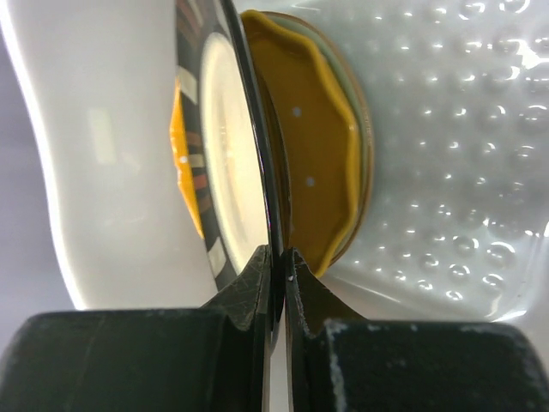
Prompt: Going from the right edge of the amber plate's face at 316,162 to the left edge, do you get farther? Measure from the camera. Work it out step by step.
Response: Normal (right, down, forward): x=-0.60, y=0.15, z=-0.79
Result: Yes

